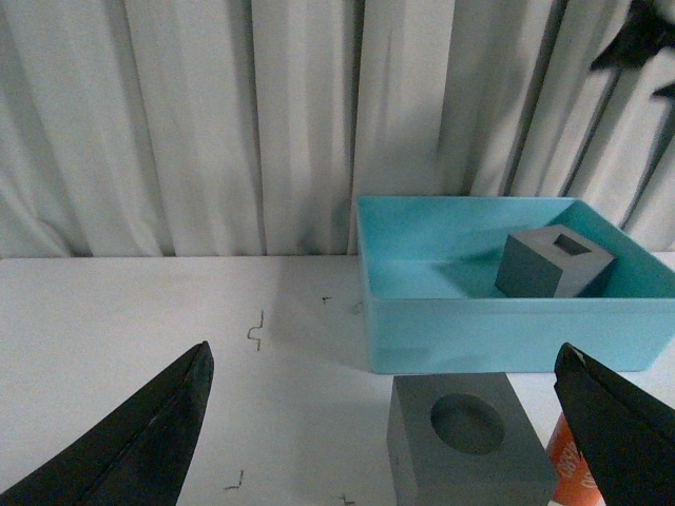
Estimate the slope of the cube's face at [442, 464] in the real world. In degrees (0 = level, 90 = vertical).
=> 1°
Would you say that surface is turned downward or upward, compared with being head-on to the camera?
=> up
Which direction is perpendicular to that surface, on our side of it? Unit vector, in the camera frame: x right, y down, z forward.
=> x=0.02, y=-0.86, z=-0.52
